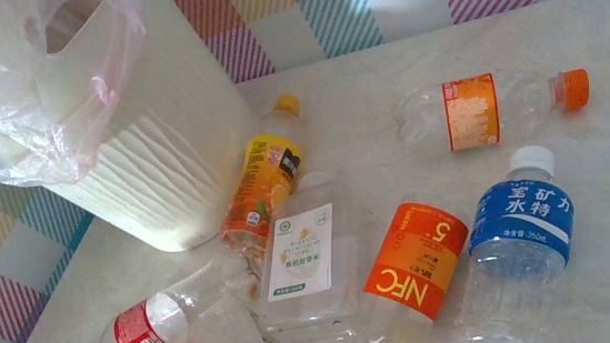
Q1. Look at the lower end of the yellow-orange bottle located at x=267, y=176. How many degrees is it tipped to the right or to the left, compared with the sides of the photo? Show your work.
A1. Ends: lower x=239, y=251; upper x=296, y=97
Result: left by 21°

